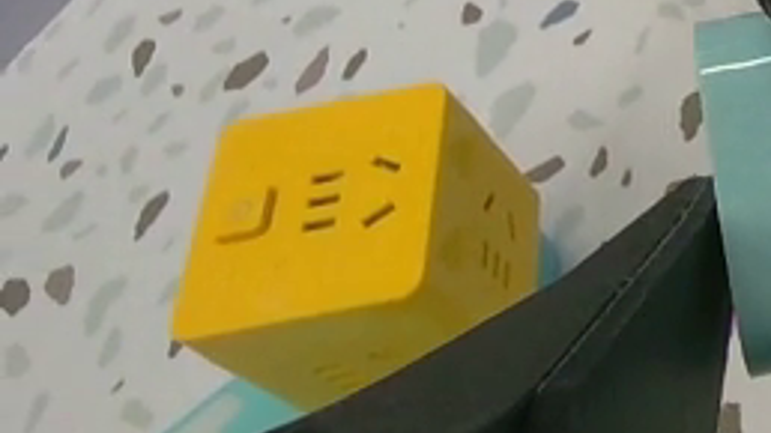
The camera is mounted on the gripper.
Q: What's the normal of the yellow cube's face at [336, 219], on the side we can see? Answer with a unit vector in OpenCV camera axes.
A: [-0.47, -0.45, -0.76]
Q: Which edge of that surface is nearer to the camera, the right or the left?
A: the right edge
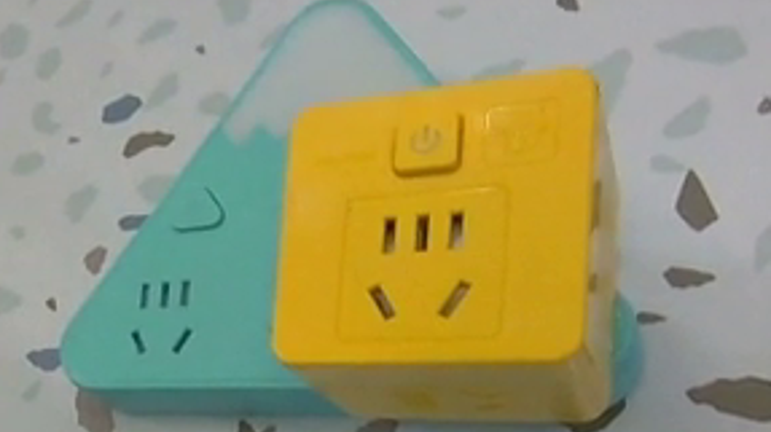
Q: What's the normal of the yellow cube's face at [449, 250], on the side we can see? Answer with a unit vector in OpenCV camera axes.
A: [-0.24, -0.33, -0.91]
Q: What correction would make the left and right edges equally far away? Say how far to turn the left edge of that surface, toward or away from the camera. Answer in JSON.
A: {"turn": "toward", "degrees": 12}
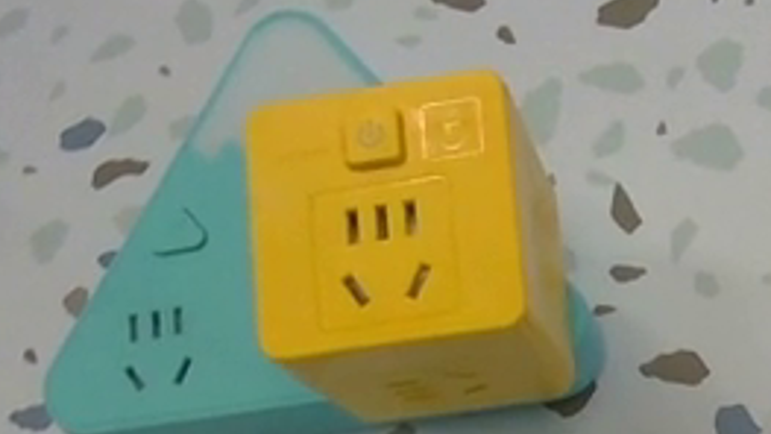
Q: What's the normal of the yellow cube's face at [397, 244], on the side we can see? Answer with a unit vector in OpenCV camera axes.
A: [-0.32, -0.36, -0.88]
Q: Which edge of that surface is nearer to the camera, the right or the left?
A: the right edge
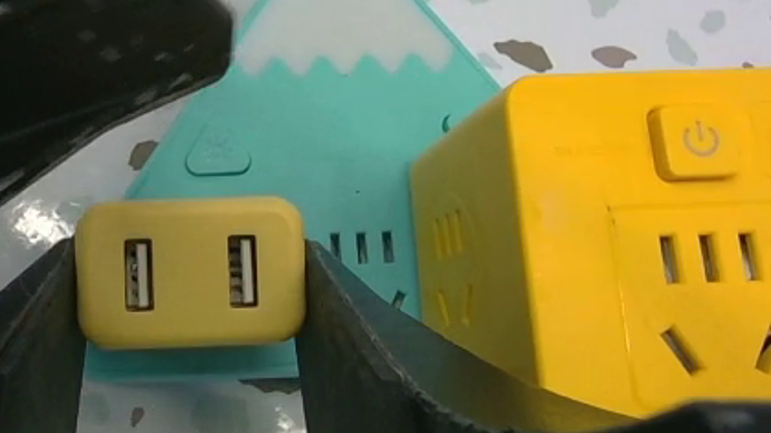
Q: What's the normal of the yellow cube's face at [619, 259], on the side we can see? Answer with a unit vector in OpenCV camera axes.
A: [0.23, -0.19, -0.96]
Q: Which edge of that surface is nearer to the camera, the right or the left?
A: the left edge
